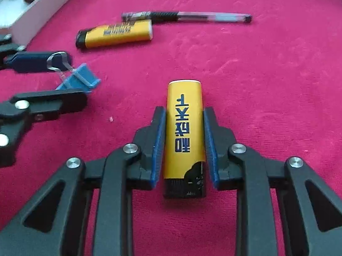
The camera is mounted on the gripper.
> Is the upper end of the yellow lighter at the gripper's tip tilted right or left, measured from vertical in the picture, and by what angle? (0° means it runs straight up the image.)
2 degrees right.
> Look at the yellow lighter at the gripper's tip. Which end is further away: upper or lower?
Upper.
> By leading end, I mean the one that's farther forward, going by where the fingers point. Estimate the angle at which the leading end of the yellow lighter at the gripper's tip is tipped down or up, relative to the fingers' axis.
39 degrees up.
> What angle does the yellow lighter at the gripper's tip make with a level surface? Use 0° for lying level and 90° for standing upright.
4 degrees.
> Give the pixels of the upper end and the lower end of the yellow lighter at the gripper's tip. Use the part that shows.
186,79 and 183,198
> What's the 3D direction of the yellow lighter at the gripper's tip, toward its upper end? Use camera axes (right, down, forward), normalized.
x=0.06, y=-0.96, z=0.28
